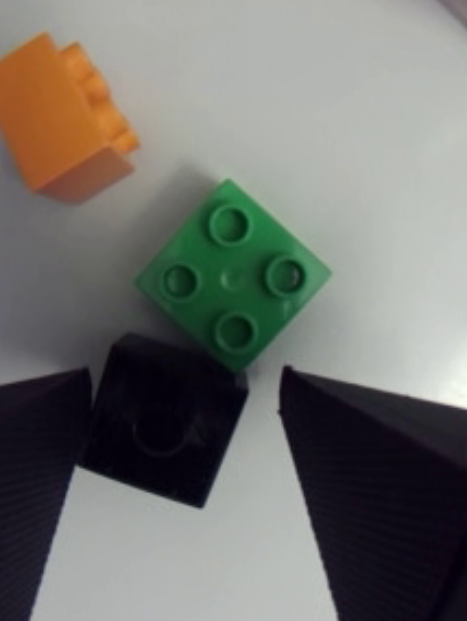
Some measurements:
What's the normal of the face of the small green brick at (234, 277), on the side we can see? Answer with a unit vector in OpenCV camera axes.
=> x=-0.04, y=0.10, z=-0.99
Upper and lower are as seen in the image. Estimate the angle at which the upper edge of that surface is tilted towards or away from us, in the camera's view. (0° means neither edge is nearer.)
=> Towards us by 2°.
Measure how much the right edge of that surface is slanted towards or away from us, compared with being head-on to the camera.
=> Towards us by 2°.
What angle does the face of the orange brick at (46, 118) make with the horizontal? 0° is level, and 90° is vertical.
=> 2°.
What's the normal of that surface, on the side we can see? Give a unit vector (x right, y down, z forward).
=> x=0.02, y=0.14, z=-0.99
